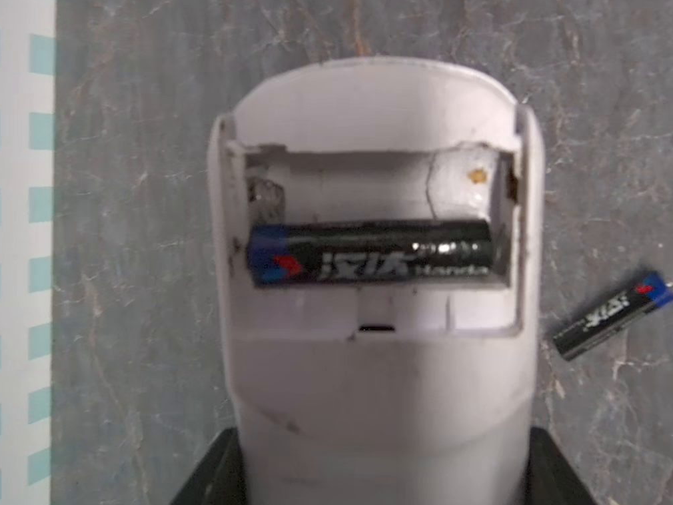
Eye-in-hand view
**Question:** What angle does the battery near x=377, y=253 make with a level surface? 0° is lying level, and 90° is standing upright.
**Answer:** 29 degrees.

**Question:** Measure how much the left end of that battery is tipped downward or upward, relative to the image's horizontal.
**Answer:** Down by 1 degree.

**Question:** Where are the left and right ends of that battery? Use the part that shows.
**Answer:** x=246, y=255 and x=507, y=251

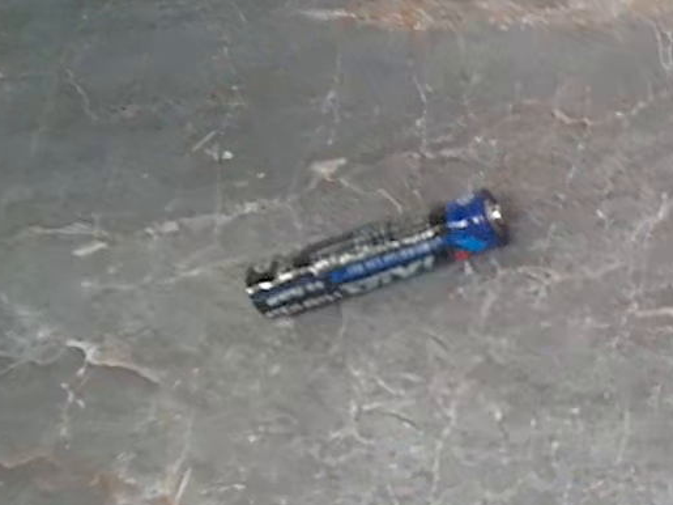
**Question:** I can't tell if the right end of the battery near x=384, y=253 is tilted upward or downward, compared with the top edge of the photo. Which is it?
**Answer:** Up.

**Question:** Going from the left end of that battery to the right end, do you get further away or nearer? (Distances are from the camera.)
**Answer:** Nearer.

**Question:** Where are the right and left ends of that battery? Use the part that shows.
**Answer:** x=503, y=212 and x=250, y=299

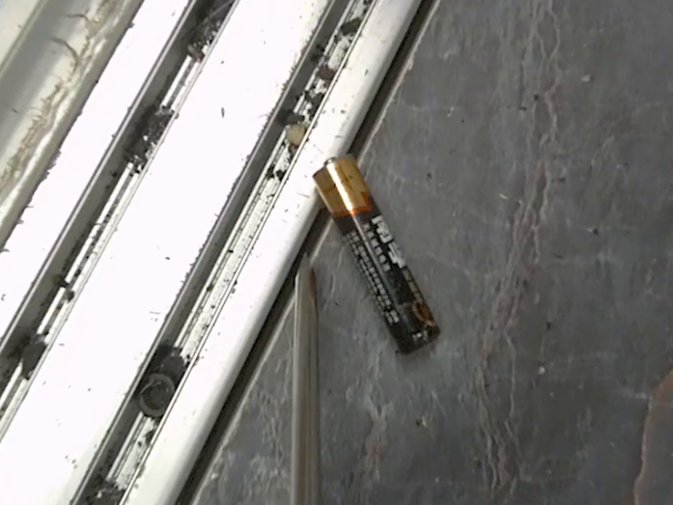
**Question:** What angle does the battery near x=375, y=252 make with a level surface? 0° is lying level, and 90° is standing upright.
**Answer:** 2 degrees.

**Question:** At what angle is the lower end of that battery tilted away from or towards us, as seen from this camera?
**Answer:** Away by 3 degrees.

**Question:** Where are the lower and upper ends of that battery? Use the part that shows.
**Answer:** x=422, y=347 and x=329, y=160

